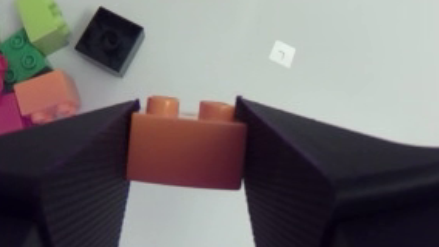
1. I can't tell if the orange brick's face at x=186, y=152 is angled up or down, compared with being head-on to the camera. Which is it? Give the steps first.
Normal (right, down, forward): (0.02, 0.21, -0.98)
Result: down
